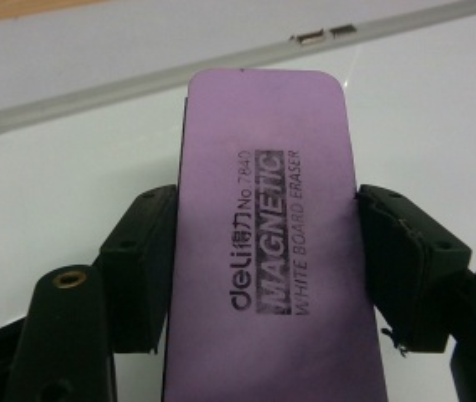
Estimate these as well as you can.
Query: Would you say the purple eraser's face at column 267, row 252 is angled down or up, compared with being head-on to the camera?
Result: up
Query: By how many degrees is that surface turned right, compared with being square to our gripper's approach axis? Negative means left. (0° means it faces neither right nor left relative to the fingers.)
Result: 2
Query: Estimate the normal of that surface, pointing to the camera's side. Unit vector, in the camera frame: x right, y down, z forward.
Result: x=0.04, y=-0.41, z=-0.91
